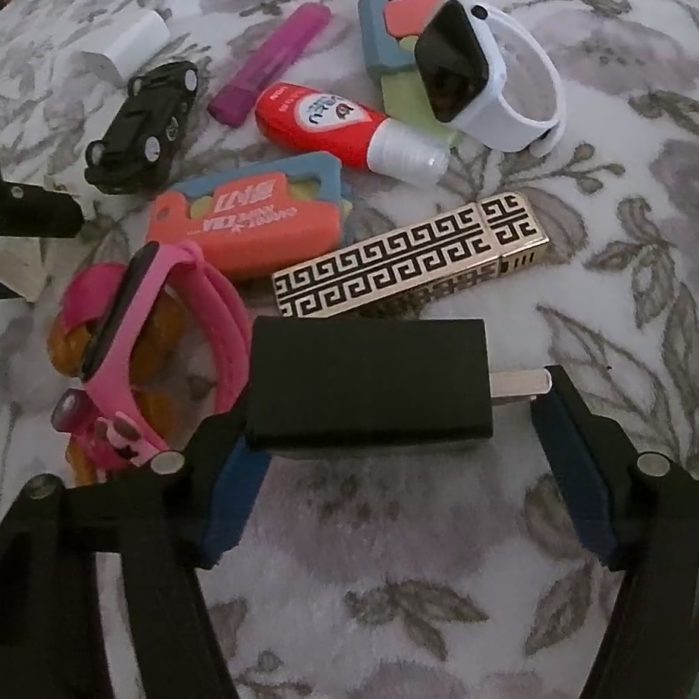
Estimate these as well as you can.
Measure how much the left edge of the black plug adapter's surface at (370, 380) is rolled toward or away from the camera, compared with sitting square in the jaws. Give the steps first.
Normal (right, down, forward): (-0.04, -0.35, -0.94)
Line between the fingertips: (0.99, 0.02, -0.11)
Result: toward by 4°
